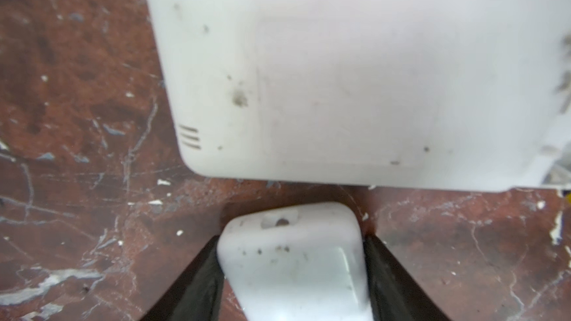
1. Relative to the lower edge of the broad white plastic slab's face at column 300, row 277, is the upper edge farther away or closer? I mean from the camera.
Closer.
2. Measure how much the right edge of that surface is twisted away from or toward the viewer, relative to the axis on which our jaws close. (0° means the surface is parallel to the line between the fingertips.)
Toward by 5°.
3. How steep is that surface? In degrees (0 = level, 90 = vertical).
5°.
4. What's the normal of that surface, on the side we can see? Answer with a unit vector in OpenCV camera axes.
[-0.12, 0.49, -0.87]
